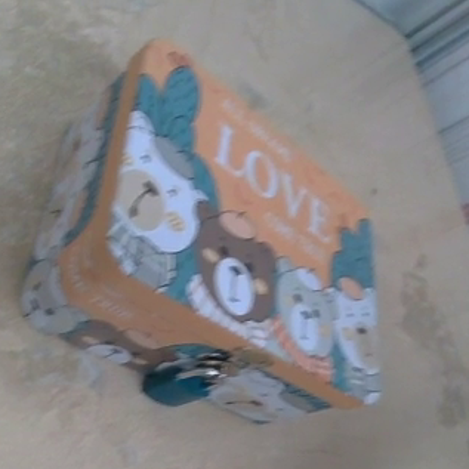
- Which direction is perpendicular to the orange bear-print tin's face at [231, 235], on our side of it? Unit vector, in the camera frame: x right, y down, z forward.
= (0.71, -0.39, -0.58)
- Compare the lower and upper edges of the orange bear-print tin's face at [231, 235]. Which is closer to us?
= Lower.
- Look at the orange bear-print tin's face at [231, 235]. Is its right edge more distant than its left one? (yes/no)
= Yes.
